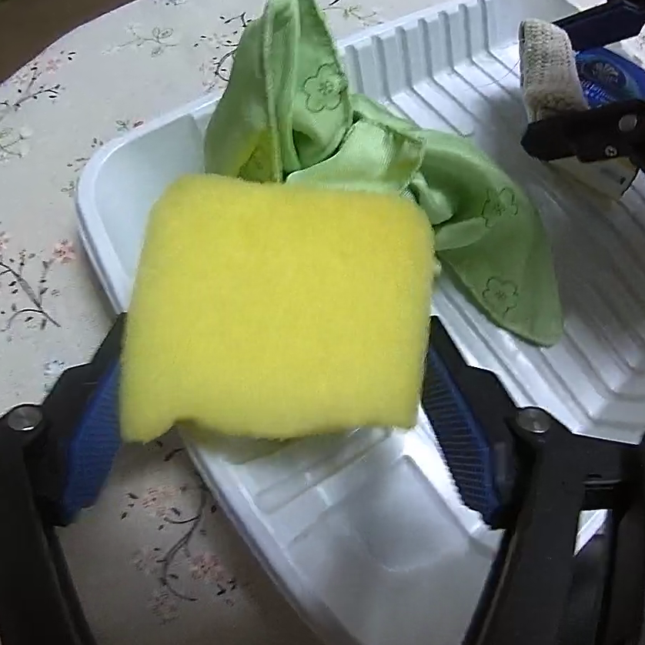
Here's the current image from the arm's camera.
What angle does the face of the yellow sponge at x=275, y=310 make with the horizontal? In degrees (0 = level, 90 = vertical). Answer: 12°
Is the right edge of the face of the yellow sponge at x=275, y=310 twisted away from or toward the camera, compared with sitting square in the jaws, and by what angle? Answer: away from the camera by 4°
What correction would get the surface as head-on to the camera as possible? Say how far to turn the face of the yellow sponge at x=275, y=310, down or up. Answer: turn it down by 10°
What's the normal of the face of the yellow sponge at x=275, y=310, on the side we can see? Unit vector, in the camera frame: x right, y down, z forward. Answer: [0.17, -0.14, -0.97]
